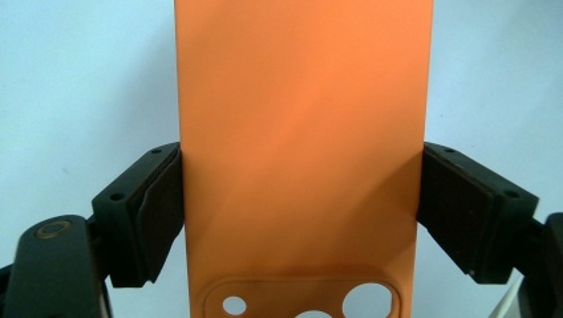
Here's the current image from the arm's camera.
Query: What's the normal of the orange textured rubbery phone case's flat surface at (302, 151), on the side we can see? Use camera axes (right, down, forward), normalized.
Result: x=0.03, y=0.14, z=-0.99
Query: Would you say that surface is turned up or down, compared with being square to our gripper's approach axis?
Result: up
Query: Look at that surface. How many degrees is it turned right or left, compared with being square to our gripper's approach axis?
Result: 2 deg right
